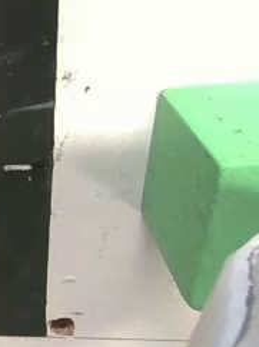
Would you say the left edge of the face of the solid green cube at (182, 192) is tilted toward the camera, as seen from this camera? No.
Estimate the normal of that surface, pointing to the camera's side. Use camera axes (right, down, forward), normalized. [-0.96, 0.06, -0.26]
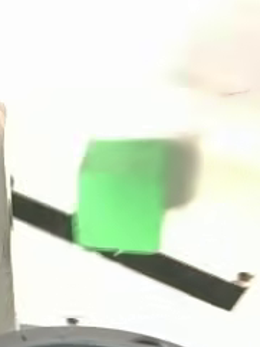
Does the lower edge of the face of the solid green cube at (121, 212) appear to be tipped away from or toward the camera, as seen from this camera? Away.
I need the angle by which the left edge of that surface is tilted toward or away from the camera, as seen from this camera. 5 deg away.
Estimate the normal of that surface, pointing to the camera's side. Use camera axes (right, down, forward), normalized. [-0.06, 0.43, -0.90]
